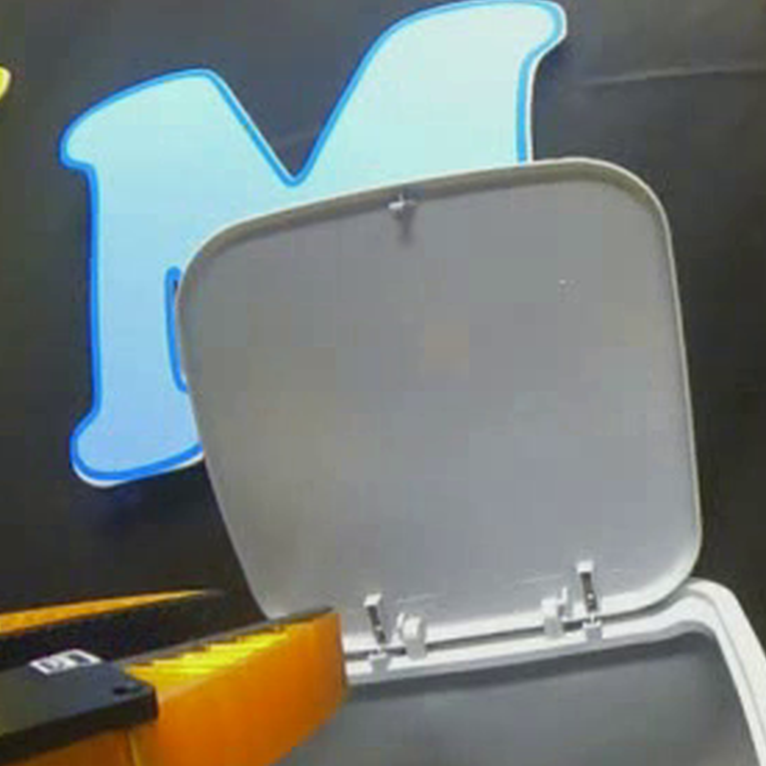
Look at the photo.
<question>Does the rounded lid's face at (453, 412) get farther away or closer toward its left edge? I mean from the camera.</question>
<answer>farther away</answer>
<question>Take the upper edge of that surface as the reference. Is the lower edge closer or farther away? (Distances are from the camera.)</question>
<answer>farther away</answer>
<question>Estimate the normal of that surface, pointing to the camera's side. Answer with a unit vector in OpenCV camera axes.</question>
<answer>(-0.25, 0.18, -0.95)</answer>
